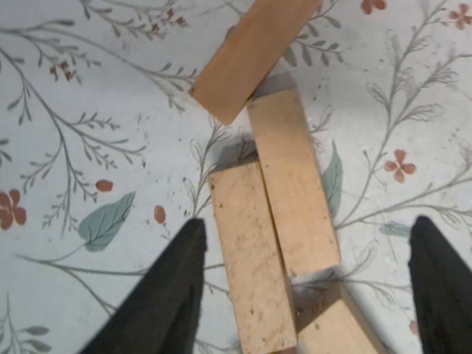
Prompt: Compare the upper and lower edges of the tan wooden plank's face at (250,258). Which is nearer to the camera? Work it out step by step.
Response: Normal (right, down, forward): [-0.21, 0.26, -0.94]
Result: upper

